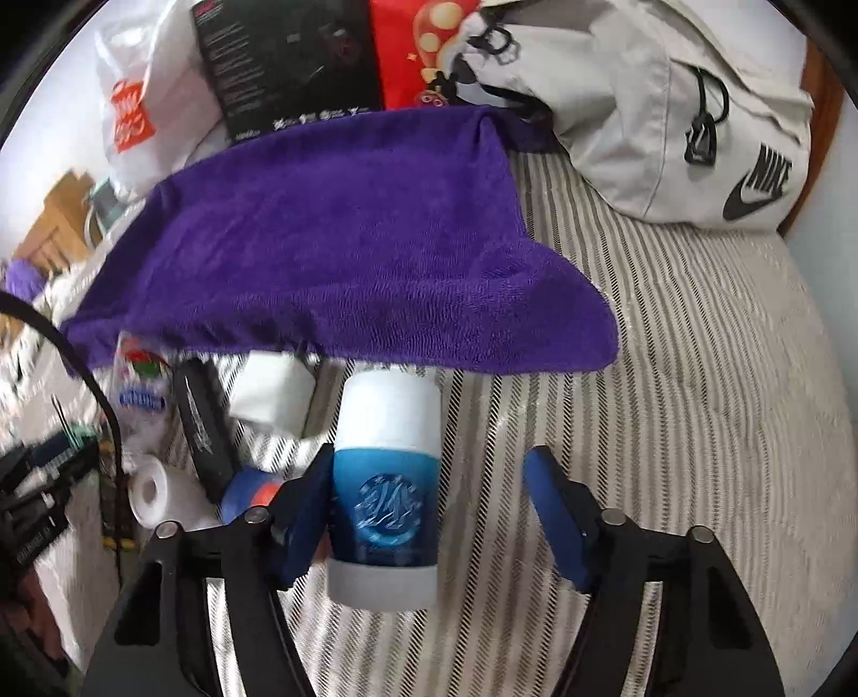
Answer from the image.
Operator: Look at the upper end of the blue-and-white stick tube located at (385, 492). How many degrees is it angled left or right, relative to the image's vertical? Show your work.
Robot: Ends: upper (391, 370); lower (383, 612)
Result: right by 2°
